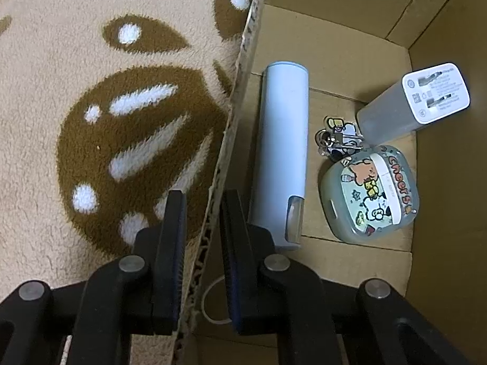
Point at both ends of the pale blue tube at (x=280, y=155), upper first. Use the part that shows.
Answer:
(x=284, y=61) and (x=272, y=249)
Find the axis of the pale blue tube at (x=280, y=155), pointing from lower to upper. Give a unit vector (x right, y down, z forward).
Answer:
[0.10, -0.96, 0.28]
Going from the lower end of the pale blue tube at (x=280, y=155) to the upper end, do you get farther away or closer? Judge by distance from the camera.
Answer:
farther away
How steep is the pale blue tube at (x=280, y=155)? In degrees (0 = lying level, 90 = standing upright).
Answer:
1 degree
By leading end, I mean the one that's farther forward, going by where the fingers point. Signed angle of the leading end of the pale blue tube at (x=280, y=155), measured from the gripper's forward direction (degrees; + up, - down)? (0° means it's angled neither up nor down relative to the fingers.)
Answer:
48
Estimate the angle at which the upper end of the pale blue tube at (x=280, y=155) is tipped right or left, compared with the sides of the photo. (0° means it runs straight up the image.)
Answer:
3 degrees right
